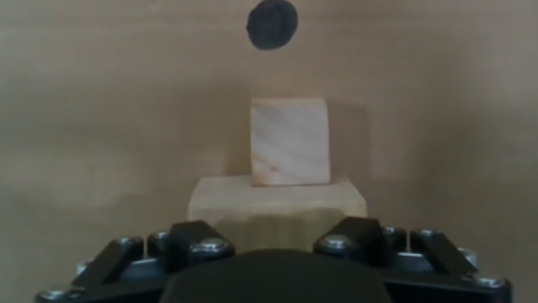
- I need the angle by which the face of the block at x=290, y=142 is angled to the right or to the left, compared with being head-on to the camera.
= 0 degrees
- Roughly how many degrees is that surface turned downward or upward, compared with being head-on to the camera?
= 1 degree down
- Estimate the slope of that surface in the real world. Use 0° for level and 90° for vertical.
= 6 degrees
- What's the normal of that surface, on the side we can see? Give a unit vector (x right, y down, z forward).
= [-0.04, 0.03, -1.00]
